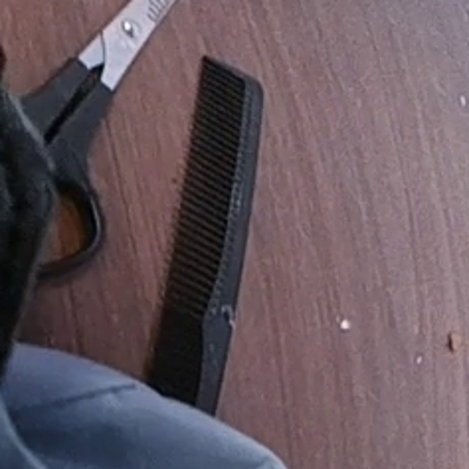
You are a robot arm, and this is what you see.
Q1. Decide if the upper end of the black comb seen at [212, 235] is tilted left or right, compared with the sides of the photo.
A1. right

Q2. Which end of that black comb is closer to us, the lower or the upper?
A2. lower

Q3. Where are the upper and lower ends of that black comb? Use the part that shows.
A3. [234, 62] and [181, 406]

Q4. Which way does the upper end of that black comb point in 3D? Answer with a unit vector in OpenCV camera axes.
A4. (0.15, -0.90, 0.42)

